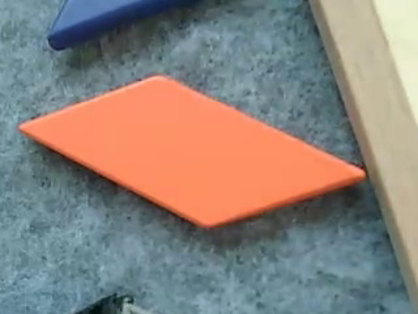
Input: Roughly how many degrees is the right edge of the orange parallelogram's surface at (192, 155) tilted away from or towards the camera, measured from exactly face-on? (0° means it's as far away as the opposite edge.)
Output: 5° towards.
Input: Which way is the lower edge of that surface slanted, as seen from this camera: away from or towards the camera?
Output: Towards.
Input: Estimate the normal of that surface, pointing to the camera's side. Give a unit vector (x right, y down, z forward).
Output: [-0.05, -0.16, -0.99]
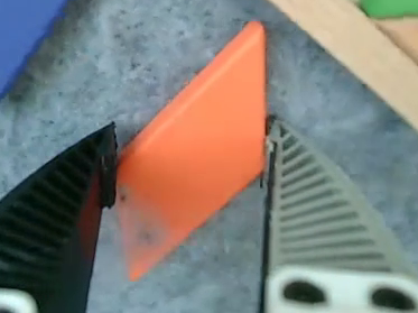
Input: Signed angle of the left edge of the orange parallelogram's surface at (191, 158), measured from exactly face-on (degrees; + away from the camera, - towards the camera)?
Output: -3
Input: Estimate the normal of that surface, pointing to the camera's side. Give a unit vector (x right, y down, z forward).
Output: [0.07, 0.57, -0.82]
